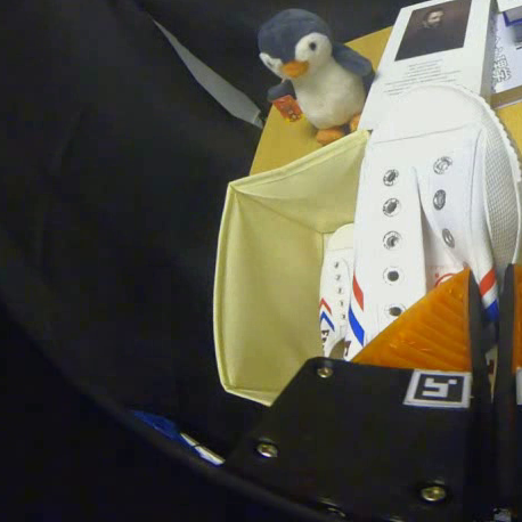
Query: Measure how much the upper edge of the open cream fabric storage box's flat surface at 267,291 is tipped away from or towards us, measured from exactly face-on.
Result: away by 2°
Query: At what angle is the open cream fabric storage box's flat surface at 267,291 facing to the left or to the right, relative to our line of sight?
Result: right by 38°
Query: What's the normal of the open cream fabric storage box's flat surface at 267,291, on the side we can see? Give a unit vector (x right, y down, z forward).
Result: x=0.61, y=-0.08, z=-0.79
